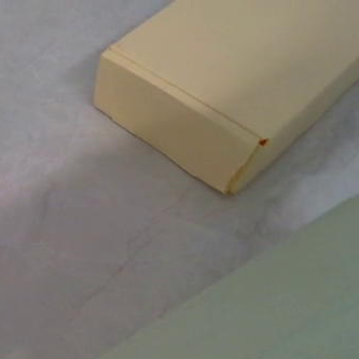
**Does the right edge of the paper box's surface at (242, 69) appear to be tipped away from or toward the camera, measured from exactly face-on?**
away

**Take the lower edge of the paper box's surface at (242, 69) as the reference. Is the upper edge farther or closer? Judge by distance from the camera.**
farther

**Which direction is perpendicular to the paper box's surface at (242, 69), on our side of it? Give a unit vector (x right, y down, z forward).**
x=0.25, y=-0.60, z=-0.76

